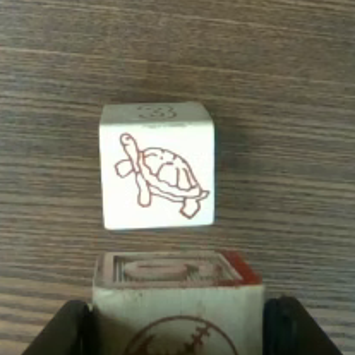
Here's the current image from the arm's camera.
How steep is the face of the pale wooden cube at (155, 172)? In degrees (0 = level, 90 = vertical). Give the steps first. Normal (right, down, forward): [0.06, 0.29, -0.95]
Up: [0.07, 0.31, -0.95]
Result: 1°.
